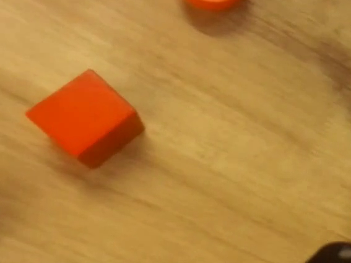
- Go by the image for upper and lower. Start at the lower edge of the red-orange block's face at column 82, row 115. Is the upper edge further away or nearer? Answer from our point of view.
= further away
